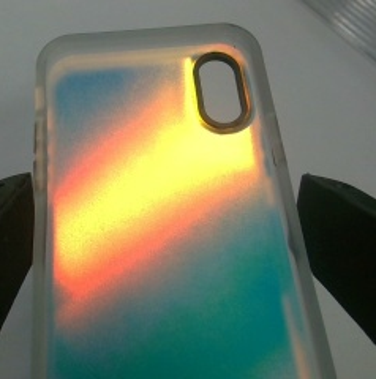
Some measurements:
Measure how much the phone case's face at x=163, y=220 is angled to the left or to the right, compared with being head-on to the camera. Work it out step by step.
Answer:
Normal (right, down, forward): (0.14, -0.32, -0.94)
Result: right by 4 degrees
